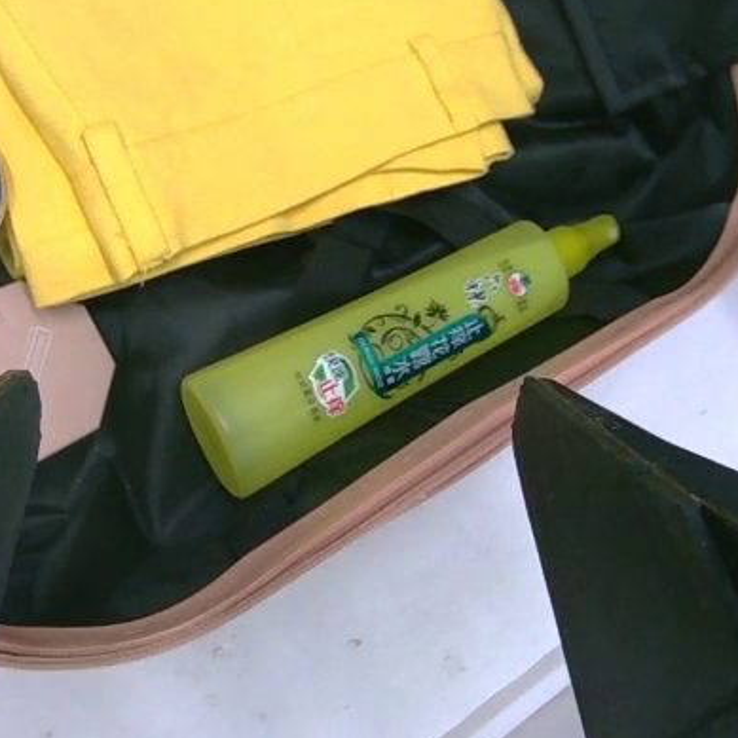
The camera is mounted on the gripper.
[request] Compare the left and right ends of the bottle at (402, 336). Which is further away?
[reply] the right end
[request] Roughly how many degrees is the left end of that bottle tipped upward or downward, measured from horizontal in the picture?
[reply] 29° downward
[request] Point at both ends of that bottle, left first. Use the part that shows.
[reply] (200, 446) and (614, 221)
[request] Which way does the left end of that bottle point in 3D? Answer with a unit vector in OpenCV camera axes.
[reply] (-0.79, 0.44, -0.43)
